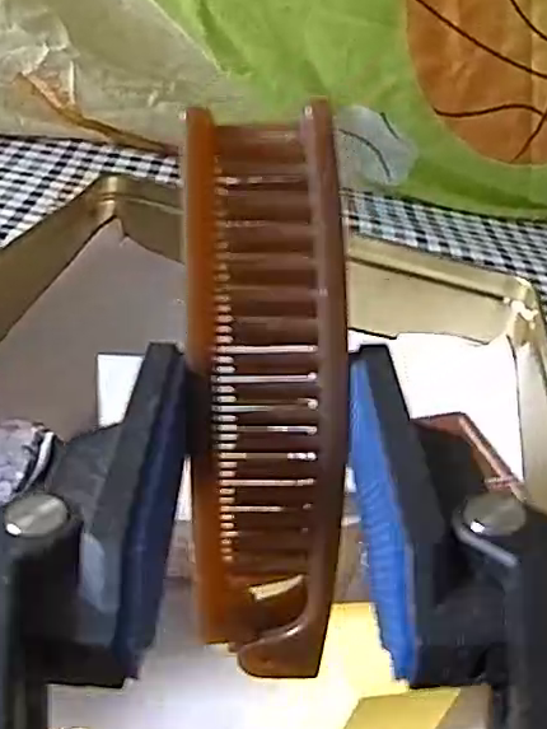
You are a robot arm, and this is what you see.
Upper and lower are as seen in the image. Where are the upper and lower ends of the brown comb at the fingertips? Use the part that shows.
<264, 103> and <271, 677>

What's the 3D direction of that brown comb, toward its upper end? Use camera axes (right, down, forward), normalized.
[-0.01, -0.98, -0.21]

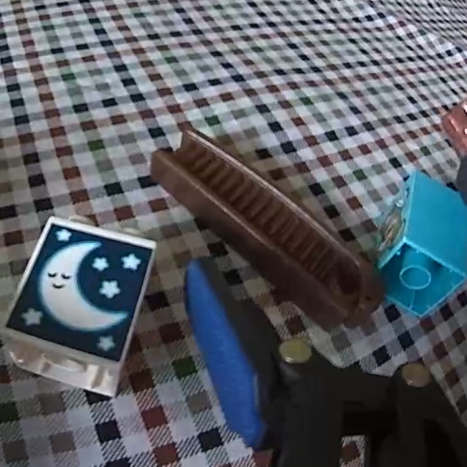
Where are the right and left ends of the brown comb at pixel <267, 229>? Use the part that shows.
<366, 319> and <164, 141>

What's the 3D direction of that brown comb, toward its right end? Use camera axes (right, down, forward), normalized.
[0.73, 0.65, -0.22]

